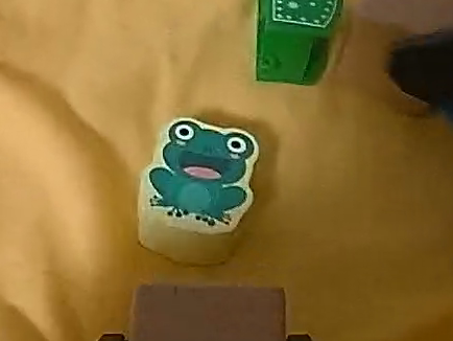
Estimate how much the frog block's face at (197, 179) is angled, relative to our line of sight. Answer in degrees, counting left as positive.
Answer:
-7
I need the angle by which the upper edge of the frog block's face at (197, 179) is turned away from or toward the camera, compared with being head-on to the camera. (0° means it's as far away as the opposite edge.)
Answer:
away by 34 deg
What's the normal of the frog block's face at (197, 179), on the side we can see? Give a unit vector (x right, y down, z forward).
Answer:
[0.13, -0.56, -0.82]
